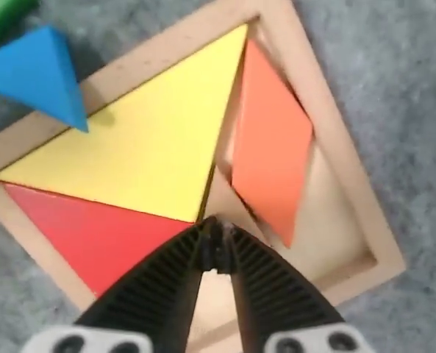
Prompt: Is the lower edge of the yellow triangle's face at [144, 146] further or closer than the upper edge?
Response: further

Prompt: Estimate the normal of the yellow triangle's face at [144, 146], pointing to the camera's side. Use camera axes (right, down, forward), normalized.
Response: (0.00, 0.31, -0.95)

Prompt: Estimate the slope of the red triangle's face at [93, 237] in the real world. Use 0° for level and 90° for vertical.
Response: 0°

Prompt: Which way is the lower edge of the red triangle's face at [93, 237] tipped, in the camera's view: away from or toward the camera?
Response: away

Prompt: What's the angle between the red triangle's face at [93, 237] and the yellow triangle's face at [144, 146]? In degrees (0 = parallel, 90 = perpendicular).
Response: 0°

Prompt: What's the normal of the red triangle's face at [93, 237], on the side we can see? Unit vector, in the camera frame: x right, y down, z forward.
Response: (0.00, 0.31, -0.95)

